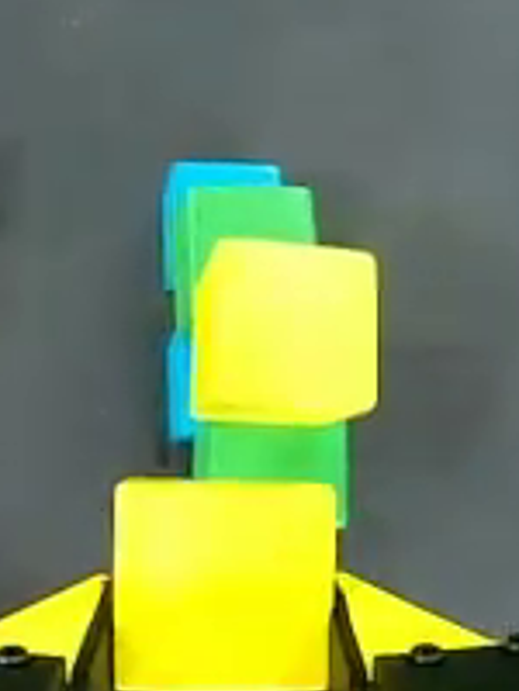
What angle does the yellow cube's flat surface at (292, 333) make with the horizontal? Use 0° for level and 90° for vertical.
3°

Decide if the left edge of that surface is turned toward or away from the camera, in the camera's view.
Toward

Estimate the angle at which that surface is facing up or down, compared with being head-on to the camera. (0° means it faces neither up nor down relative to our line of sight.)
Up by 11°

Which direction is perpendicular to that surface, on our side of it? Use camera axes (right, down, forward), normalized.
x=0.16, y=-0.17, z=-0.97

